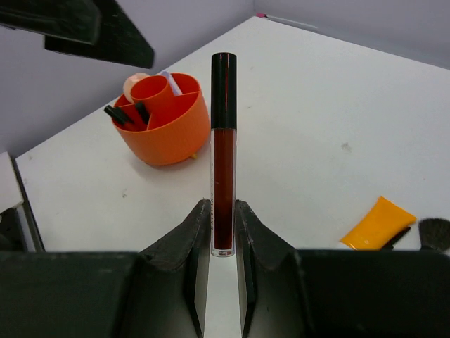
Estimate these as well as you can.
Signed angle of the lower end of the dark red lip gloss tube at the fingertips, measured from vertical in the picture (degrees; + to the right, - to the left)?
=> 0
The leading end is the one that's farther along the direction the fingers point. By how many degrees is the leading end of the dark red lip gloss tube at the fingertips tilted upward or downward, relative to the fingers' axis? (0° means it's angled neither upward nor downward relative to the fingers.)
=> 43° up
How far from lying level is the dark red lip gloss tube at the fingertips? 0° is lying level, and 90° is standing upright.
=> 41°
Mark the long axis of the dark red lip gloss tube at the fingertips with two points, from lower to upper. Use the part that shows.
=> <225, 256> and <223, 52>
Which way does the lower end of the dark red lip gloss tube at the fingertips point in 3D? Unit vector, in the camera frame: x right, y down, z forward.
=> x=0.01, y=1.00, z=0.03
